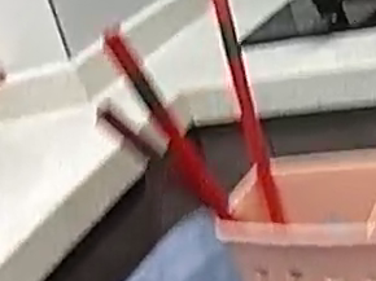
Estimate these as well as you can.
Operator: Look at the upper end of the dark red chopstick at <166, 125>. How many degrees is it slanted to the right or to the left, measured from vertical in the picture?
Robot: Left by 31°
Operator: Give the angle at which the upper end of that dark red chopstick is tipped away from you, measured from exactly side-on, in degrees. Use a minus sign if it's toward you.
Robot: -13
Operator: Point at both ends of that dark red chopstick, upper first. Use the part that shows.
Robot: <109, 29> and <226, 220>
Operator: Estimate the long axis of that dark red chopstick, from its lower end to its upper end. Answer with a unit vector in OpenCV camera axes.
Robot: (-0.51, -0.82, -0.26)
